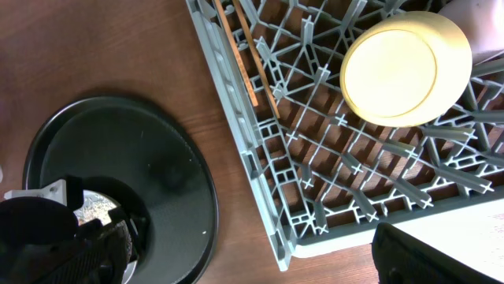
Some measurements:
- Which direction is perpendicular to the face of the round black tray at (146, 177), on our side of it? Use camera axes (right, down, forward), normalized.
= [-0.19, 0.12, -0.97]
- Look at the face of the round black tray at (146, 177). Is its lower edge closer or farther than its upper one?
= Farther
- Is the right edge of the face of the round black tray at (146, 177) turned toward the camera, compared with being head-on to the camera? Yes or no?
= Yes
